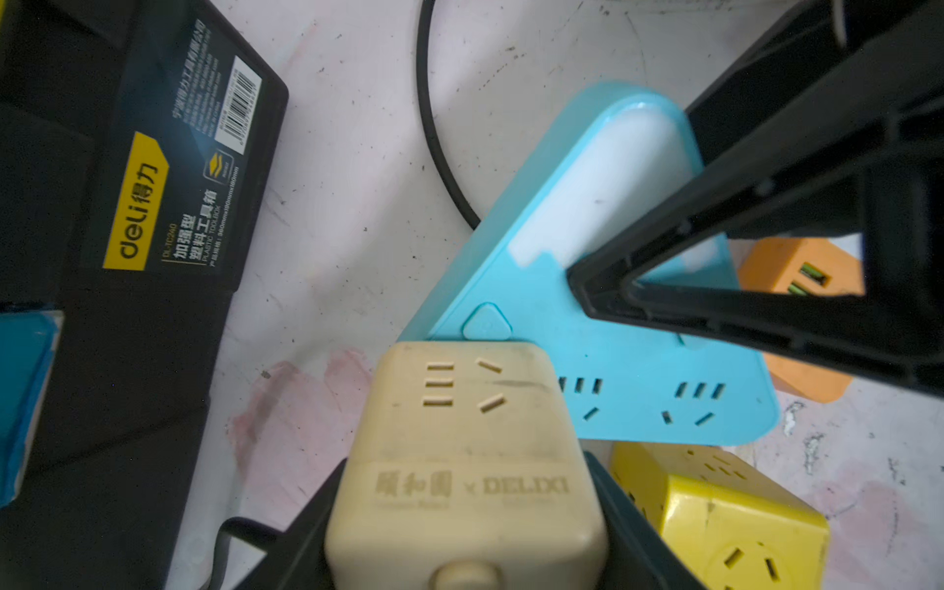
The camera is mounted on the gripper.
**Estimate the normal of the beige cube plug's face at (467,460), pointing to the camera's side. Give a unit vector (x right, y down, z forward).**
[0.03, -0.87, -0.49]

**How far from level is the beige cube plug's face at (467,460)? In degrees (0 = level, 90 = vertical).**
60 deg

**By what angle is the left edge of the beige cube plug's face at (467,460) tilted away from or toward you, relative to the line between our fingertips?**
Toward by 1 deg

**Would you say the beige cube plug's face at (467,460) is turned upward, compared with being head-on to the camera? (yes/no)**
Yes

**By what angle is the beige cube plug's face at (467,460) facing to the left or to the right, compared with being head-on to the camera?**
Right by 2 deg

